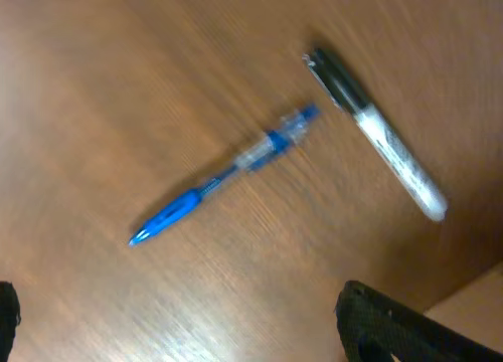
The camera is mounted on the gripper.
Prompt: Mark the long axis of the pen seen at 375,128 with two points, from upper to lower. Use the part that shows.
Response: 311,49 and 446,217

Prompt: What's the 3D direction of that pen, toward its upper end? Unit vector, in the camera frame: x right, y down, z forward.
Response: [-0.64, -0.71, -0.29]

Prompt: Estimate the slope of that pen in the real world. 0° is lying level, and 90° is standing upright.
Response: 1°

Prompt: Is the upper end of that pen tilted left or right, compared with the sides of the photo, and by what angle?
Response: left by 39°

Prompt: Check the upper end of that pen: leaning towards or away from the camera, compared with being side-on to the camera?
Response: towards

